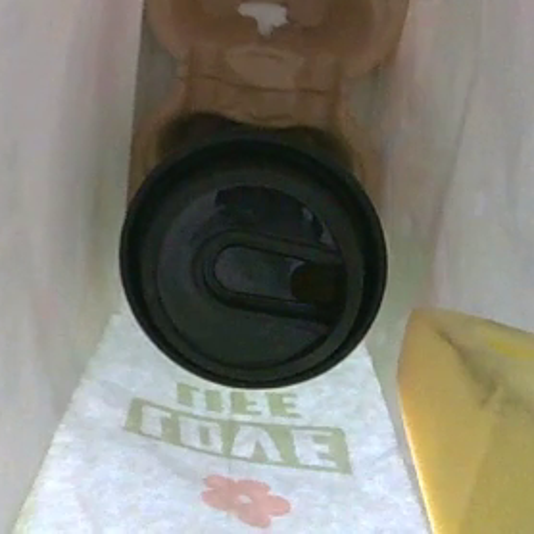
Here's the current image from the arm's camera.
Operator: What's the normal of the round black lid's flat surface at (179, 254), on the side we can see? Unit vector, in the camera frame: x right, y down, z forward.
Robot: (0.09, 0.27, -0.96)
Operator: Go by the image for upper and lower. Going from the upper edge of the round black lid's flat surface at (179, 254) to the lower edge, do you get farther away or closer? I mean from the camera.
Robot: farther away
